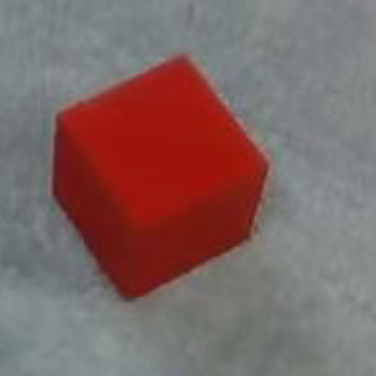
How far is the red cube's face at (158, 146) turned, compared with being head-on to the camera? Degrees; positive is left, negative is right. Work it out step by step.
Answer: Normal (right, down, forward): x=0.10, y=-0.55, z=-0.83
Result: -6
